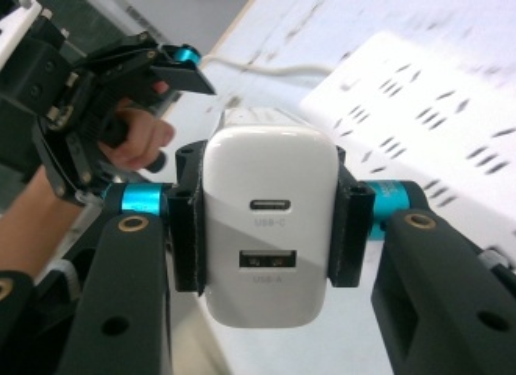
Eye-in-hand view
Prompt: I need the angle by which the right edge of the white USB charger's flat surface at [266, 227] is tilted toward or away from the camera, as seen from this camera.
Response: Away by 4 degrees

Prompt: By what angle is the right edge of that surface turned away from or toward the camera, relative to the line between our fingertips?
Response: Toward by 2 degrees

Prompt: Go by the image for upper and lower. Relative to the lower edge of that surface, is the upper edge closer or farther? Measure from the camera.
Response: Closer

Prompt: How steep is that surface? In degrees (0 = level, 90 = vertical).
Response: 65 degrees

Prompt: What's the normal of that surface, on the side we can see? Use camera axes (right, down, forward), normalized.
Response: x=0.04, y=0.28, z=-0.96

